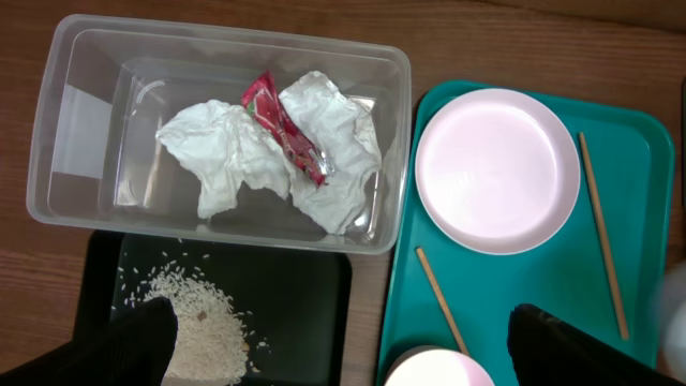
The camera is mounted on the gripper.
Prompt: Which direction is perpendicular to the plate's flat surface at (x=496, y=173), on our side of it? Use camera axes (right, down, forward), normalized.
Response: [0.02, -0.09, -1.00]

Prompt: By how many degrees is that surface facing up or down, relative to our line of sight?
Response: Up by 9 degrees.

